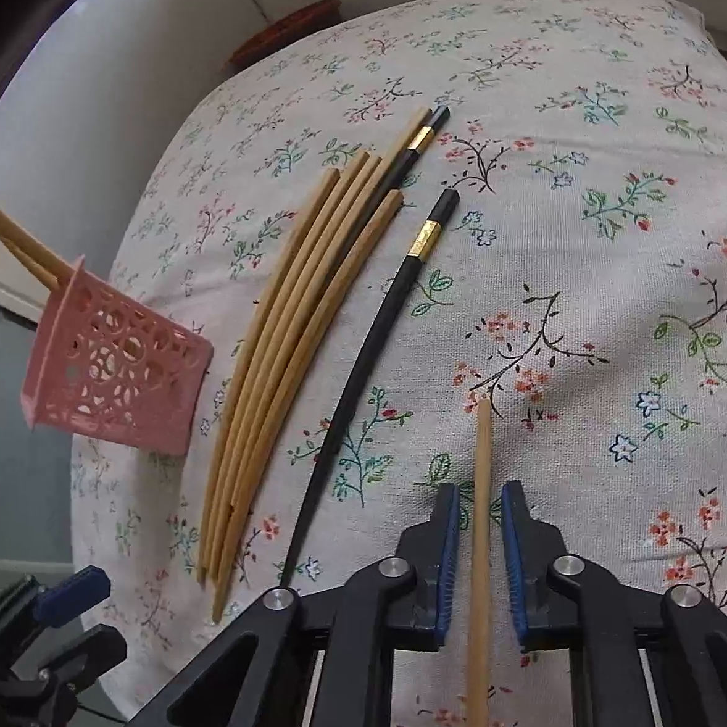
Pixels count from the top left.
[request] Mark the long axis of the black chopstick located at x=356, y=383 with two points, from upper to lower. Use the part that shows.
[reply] x=454, y=190 and x=284, y=586
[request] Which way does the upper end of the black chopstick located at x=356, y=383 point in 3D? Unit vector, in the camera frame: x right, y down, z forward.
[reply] x=0.41, y=-0.91, z=0.07
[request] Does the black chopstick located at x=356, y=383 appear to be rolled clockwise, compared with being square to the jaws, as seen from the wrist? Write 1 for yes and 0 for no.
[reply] 1
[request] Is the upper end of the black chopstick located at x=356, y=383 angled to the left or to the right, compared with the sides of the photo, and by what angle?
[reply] 23 deg to the right
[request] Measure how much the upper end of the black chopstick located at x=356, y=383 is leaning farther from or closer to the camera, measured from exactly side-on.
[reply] 2 deg farther from the camera
